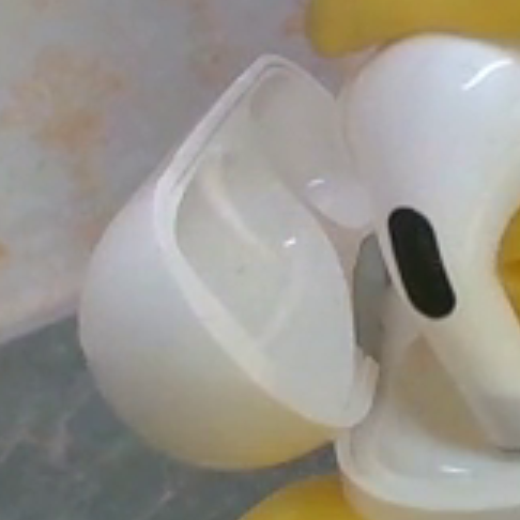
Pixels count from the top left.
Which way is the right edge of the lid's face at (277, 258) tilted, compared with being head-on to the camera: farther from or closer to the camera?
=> farther
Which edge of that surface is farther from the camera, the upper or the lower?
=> upper
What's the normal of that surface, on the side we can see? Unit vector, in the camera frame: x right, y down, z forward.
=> [0.67, -0.58, -0.47]
